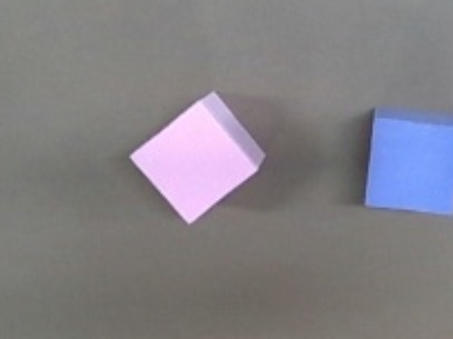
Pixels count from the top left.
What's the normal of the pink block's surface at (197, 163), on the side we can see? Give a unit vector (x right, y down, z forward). (-0.17, 0.17, -0.97)
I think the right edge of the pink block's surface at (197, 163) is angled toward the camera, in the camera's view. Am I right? Yep
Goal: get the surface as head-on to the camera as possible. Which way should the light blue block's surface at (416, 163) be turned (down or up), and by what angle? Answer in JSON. {"turn": "up", "degrees": 9}
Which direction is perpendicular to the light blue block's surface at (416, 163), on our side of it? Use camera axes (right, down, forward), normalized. (-0.21, 0.17, -0.96)
